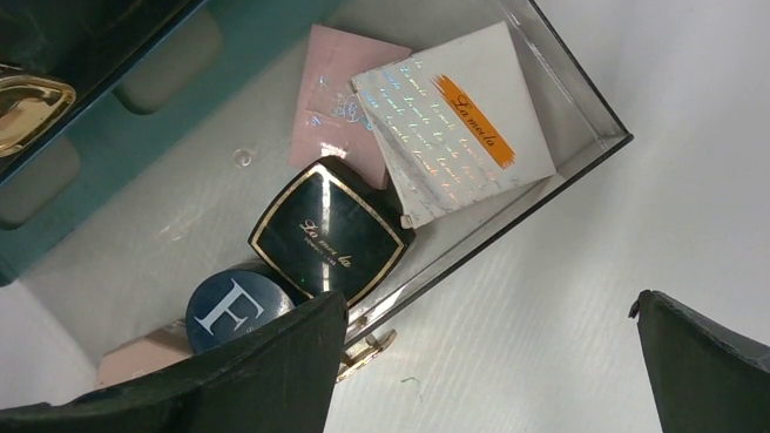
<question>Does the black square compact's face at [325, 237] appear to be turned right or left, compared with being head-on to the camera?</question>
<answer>Left</answer>
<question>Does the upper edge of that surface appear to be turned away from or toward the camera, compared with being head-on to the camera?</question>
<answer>Toward</answer>
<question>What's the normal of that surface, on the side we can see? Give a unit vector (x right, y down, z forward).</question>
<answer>x=-0.26, y=0.26, z=-0.93</answer>
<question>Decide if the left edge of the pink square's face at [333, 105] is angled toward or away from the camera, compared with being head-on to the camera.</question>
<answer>Away</answer>
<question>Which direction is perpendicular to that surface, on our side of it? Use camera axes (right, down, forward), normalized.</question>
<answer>x=-0.24, y=0.11, z=-0.97</answer>
